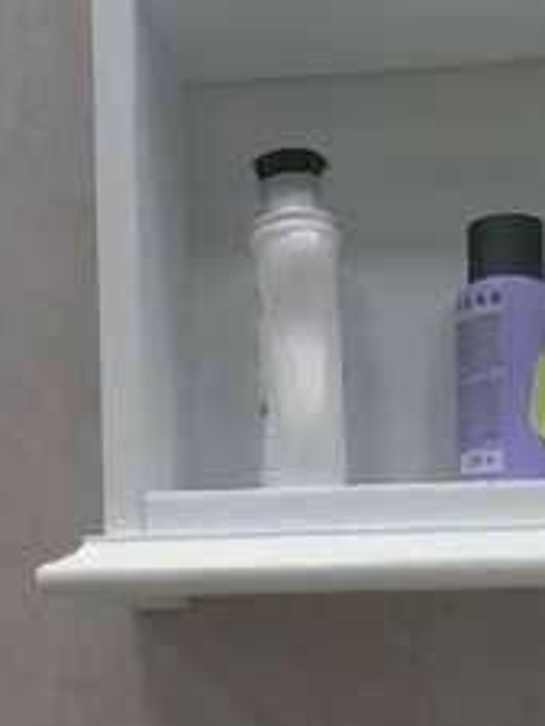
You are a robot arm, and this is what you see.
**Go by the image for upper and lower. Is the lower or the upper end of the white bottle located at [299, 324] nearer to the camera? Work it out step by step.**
Ends: upper [291, 149]; lower [306, 486]
Axis, lower to upper (right, down, forward): x=-0.04, y=-0.97, z=0.25
Result: lower

